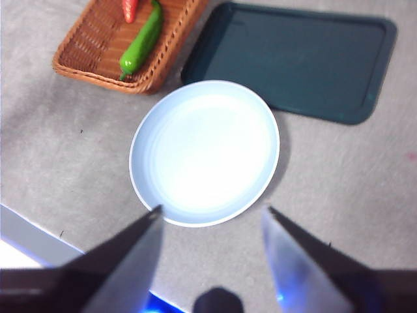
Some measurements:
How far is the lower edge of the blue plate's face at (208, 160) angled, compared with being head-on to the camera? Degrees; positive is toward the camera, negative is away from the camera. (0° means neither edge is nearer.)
21
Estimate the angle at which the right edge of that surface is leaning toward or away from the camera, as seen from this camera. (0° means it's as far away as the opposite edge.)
Toward the camera by 18°
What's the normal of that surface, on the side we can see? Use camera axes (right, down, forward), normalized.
(-0.28, -0.35, -0.89)
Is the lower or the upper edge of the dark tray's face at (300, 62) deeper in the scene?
The upper edge
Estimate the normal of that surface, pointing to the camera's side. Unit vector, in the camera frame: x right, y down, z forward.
(-0.29, -0.36, -0.89)
